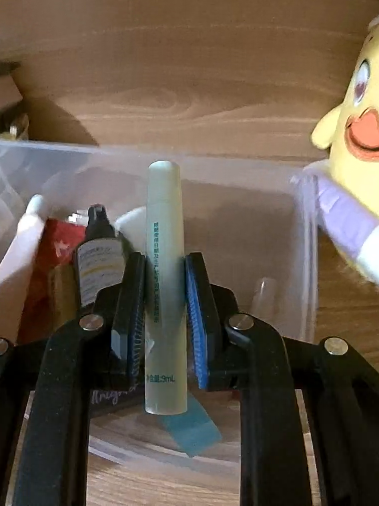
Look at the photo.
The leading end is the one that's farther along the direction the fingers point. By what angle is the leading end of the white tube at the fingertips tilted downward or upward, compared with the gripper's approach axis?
upward by 43 deg
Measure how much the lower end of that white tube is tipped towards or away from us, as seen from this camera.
towards us by 16 deg
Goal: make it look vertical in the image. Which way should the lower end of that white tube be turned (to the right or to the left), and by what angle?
0 deg
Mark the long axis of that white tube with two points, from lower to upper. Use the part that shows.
column 166, row 414 and column 164, row 161
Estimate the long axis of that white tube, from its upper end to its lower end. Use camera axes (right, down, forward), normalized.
(0.04, 0.94, -0.34)
